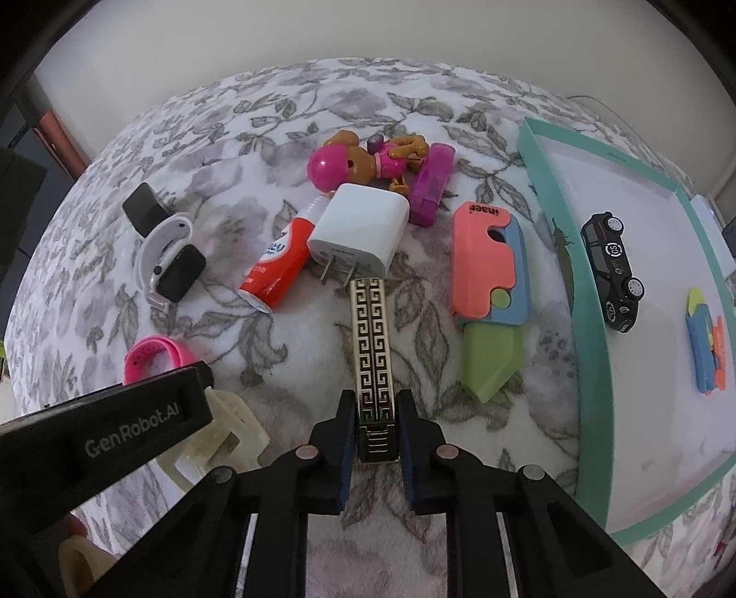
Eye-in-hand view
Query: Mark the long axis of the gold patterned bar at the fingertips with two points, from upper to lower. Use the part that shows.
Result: (367, 278) and (378, 462)
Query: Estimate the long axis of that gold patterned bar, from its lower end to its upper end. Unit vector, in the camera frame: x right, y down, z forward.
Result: (-0.05, -0.92, 0.38)
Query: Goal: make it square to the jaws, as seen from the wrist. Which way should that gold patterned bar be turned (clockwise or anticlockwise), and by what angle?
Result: turn it clockwise by 4°
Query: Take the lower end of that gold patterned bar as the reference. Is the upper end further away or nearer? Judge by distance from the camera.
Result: further away
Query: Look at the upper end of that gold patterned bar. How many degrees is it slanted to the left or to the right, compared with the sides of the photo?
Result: left by 3°
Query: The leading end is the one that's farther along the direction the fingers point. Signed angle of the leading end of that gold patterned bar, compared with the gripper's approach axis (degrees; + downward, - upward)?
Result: -58
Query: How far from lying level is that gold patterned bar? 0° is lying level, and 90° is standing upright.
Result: 3°
